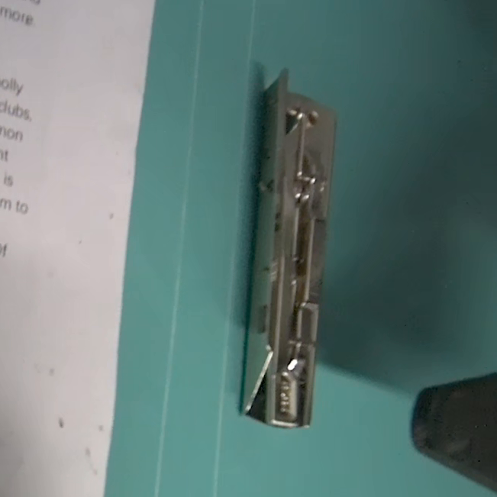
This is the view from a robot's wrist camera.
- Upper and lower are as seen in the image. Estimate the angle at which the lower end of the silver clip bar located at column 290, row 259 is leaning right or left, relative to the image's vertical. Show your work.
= Ends: lower column 276, row 427; upper column 307, row 67
Result: 5 degrees left
